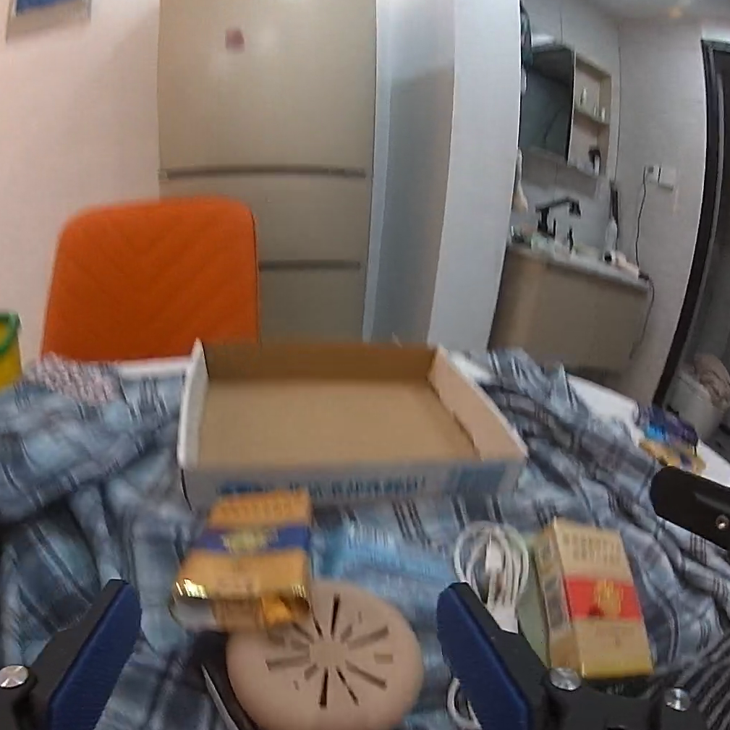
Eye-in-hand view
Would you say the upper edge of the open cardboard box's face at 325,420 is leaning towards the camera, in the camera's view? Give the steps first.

Normal (right, down, forward): (0.15, -0.89, -0.43)
Result: no

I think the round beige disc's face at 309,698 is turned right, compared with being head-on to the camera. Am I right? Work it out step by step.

Normal (right, down, forward): (0.19, -0.91, -0.37)
Result: yes

